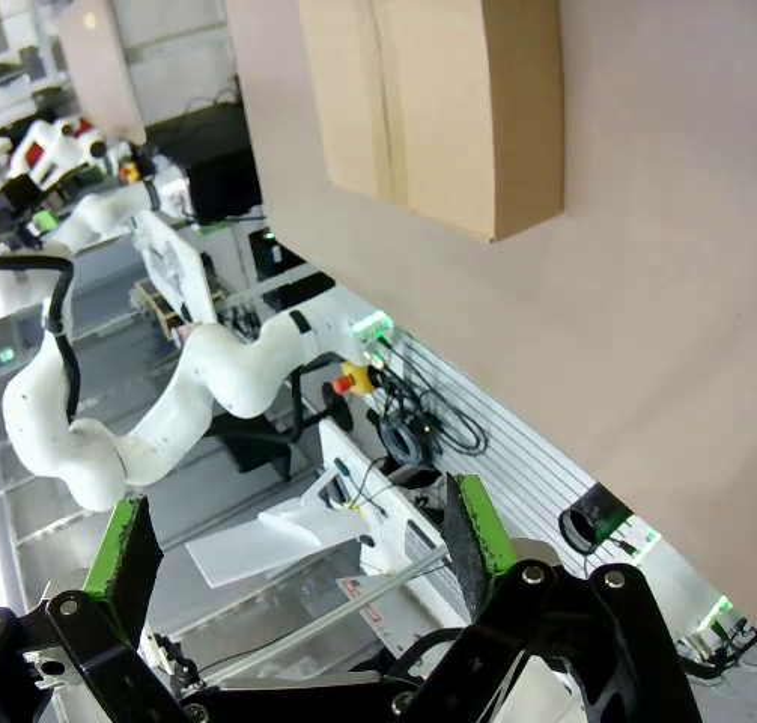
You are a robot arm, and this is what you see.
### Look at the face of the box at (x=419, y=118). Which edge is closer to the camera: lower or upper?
Upper.

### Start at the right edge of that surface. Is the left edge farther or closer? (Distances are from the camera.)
Farther.

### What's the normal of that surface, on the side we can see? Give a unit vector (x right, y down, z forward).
(-0.81, 0.42, -0.41)

